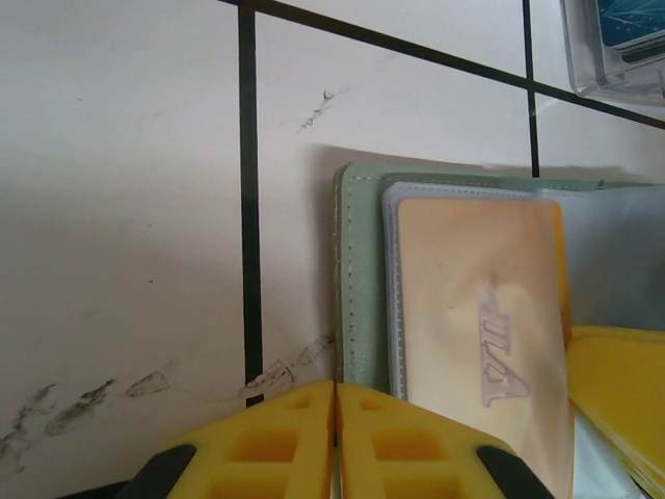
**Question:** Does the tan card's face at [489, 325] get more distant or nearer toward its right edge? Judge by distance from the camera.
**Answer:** More distant.

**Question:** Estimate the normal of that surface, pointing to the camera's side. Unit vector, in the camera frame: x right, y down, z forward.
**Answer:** x=0.42, y=-0.06, z=-0.91

